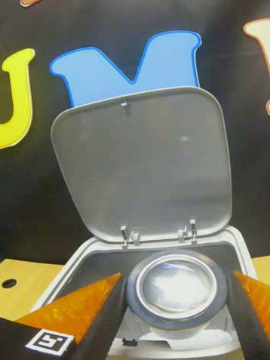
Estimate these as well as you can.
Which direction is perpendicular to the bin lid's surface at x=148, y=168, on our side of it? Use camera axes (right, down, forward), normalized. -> (-0.13, 0.35, -0.93)
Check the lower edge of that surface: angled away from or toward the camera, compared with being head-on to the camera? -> Away
